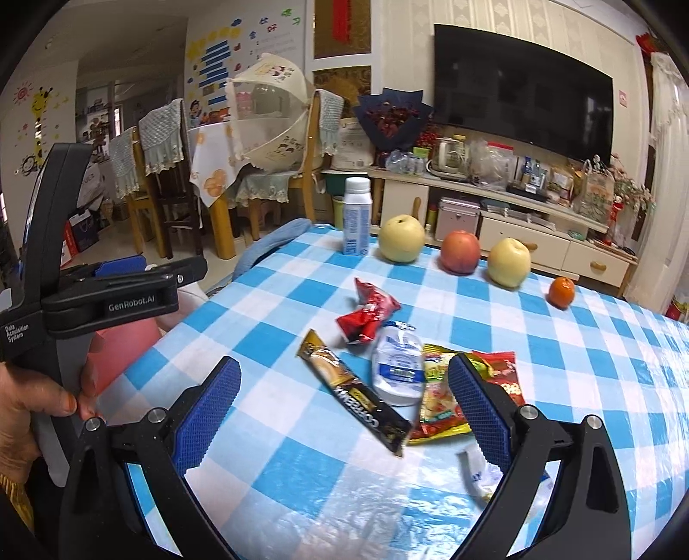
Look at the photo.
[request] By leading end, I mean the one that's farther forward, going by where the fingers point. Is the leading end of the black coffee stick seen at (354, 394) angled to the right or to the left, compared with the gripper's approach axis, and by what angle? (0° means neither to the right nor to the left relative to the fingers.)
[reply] 39 degrees to the left
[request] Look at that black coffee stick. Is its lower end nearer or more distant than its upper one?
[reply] Nearer
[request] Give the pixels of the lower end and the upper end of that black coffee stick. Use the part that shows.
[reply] (410, 447) and (301, 337)
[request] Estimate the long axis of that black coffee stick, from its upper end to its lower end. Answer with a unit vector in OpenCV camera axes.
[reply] x=0.60, y=0.41, z=-0.69
